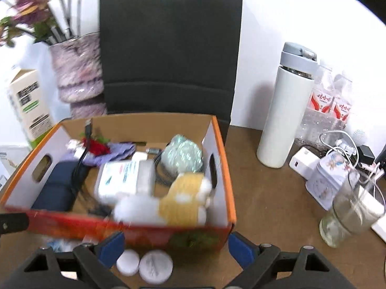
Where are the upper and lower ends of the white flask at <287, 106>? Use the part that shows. <300, 45> and <267, 166>
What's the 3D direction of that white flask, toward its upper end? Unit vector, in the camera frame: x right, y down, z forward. (0.05, -0.83, -0.55)
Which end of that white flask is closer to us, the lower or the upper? Upper
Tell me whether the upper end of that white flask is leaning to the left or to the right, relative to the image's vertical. Right
